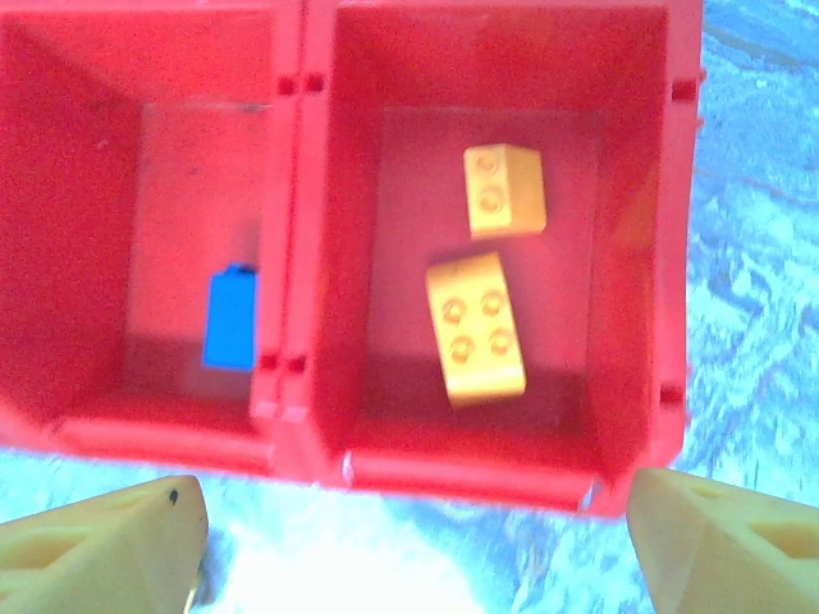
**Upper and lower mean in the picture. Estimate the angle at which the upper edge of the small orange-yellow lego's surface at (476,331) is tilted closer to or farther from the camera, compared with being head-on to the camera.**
3 degrees farther from the camera

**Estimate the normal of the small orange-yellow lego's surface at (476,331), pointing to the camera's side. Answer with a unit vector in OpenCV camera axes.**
[-0.15, -0.11, -0.98]

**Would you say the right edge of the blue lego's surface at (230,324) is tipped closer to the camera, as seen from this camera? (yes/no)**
yes

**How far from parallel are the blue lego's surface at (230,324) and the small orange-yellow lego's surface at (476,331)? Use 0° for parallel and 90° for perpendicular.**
5 degrees

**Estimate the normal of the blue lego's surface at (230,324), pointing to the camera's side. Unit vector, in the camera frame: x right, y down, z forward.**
[-0.17, -0.03, -0.99]

